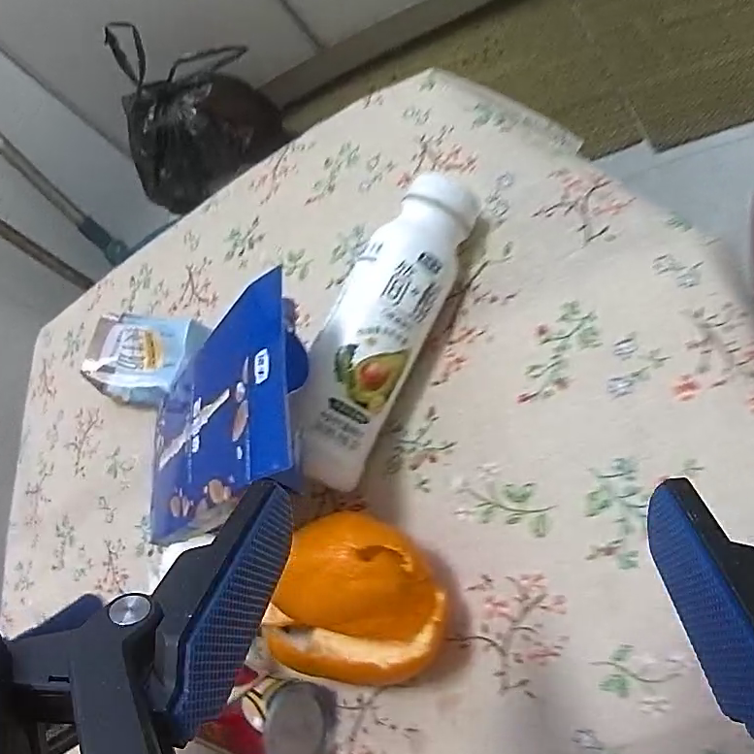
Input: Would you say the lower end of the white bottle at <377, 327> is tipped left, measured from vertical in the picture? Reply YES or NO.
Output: YES
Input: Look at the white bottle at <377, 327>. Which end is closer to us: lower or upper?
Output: the lower end
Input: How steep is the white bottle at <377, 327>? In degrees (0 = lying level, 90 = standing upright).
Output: 1°
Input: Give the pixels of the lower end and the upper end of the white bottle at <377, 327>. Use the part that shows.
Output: <310, 478> and <449, 178>
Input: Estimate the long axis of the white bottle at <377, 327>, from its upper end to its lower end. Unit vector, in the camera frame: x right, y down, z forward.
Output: (-0.41, 0.90, -0.15)
